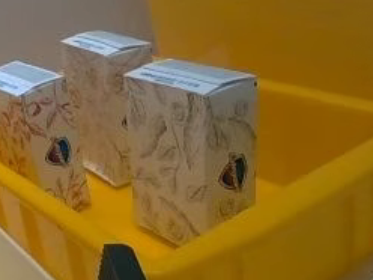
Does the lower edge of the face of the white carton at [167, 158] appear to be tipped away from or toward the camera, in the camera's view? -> away from the camera
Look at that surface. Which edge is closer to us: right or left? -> the right edge
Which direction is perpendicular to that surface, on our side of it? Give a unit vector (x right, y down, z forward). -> x=-0.69, y=0.31, z=-0.66
